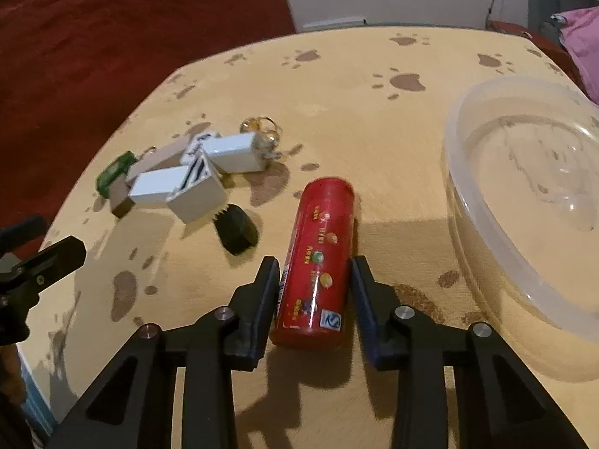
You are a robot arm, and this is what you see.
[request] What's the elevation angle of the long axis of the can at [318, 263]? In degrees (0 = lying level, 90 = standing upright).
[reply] 4°
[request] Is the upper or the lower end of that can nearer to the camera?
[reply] lower
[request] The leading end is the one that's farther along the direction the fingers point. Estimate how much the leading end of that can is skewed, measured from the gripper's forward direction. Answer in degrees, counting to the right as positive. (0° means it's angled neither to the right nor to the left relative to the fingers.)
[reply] 7
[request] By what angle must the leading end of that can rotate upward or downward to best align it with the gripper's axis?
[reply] turn it 34° down
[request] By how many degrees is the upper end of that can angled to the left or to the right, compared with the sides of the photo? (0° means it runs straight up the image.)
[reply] 7° right
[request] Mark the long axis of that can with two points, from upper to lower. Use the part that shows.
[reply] [327, 176] and [307, 349]
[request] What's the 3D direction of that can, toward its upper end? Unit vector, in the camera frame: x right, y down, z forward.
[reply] (0.14, -0.81, 0.56)
